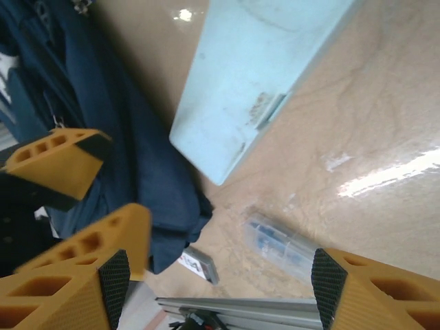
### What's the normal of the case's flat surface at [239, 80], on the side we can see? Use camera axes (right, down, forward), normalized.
(-0.62, 0.53, -0.58)

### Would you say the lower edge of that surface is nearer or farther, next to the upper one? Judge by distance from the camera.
farther

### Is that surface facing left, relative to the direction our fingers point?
yes

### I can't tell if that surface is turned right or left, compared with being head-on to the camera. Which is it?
left

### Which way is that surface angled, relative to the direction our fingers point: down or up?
down

